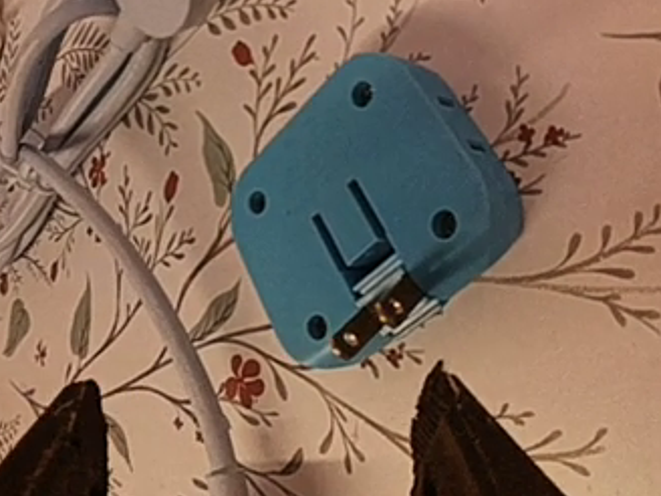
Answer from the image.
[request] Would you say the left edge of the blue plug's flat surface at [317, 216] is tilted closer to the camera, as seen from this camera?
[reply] no
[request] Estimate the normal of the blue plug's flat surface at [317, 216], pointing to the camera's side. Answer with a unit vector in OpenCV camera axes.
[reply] x=-0.56, y=-0.06, z=-0.82
